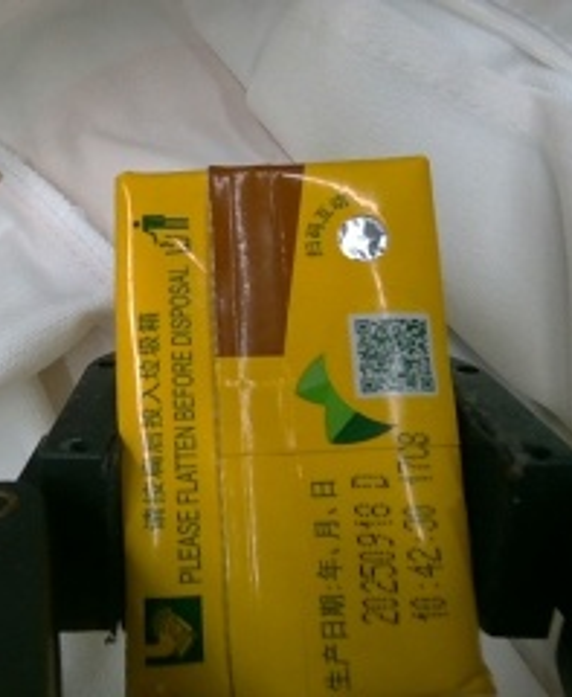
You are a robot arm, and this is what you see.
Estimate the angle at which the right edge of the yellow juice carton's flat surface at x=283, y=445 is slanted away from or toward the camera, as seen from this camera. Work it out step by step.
Normal (right, down, forward): x=0.06, y=-0.16, z=-0.98
Result: 3° away.
